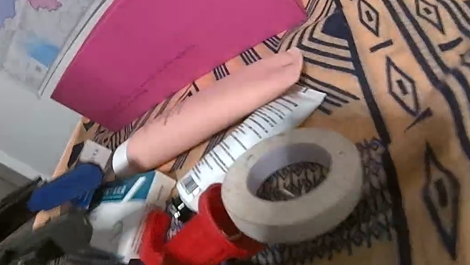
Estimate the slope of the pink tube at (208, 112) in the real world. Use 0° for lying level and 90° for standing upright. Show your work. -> Ends: right (305, 60); left (114, 171)
Axis, left to right (right, down, forward): x=0.82, y=-0.42, z=-0.38
Up: x=-0.61, y=-0.55, z=-0.57
Result: 3 deg.
